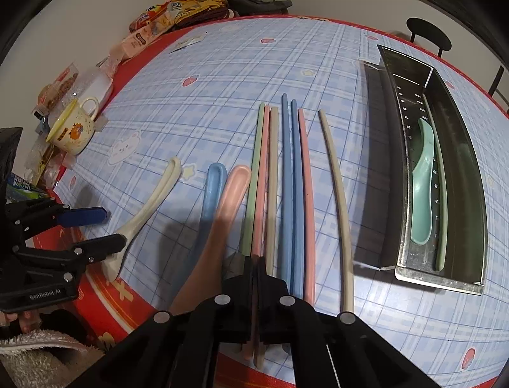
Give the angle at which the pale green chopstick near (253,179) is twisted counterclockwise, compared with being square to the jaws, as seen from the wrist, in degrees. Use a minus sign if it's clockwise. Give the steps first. Ends: upper (262,102); lower (245,256)
Axis, lower to upper (right, down, forward): (0.10, -0.91, 0.40)
Fingers: (-0.01, -0.17, 0.99)
Result: -7
